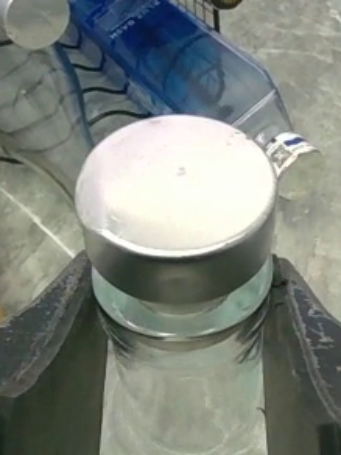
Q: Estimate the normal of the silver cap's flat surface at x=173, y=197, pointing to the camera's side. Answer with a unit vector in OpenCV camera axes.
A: [-0.06, -0.60, -0.80]
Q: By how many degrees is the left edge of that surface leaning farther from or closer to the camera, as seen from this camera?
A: 4° farther
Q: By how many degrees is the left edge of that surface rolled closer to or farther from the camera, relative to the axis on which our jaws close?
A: 1° farther
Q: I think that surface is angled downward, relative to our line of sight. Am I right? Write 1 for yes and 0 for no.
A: 0
